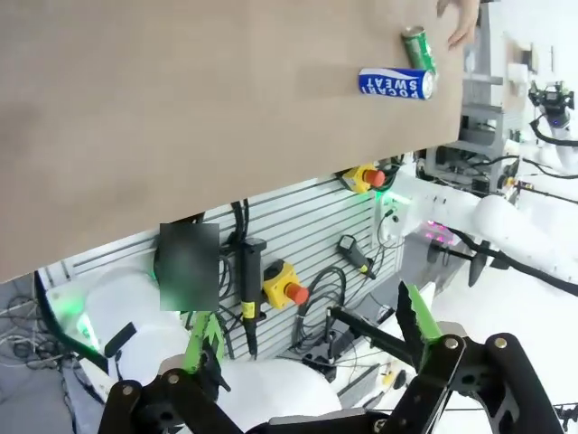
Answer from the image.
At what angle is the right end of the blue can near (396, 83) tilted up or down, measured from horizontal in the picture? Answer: down by 4 degrees
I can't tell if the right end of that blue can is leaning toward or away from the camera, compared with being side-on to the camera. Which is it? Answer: toward
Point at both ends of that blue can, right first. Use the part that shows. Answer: (434, 86) and (358, 81)
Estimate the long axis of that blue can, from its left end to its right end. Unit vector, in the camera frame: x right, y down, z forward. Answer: x=0.68, y=0.27, z=-0.68
